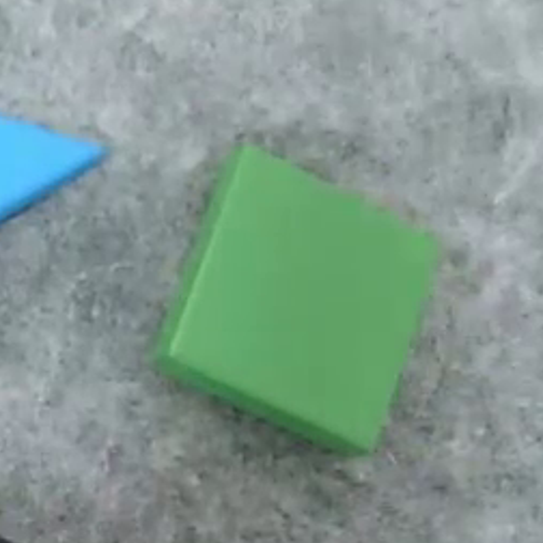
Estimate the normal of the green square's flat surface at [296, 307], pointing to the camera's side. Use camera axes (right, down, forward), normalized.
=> x=0.43, y=-0.23, z=-0.87
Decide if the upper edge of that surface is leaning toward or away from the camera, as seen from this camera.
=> Away
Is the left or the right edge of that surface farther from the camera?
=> Right
